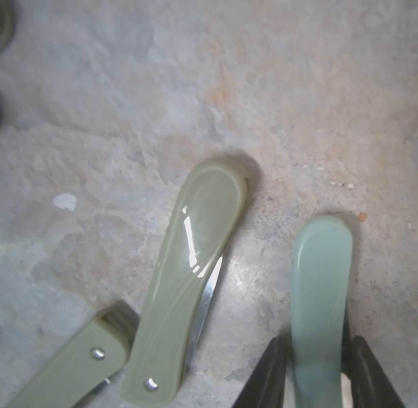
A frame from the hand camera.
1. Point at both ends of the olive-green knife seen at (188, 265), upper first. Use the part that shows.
(223, 159) and (143, 406)
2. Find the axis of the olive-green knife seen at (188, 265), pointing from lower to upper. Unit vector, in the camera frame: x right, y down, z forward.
x=0.29, y=-0.91, z=-0.30
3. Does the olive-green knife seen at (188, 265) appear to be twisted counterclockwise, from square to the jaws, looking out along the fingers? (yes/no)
no
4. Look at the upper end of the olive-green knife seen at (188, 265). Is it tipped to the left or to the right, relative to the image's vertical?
right
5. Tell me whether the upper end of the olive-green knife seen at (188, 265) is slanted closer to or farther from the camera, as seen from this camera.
closer
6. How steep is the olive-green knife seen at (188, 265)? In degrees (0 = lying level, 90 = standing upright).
3°
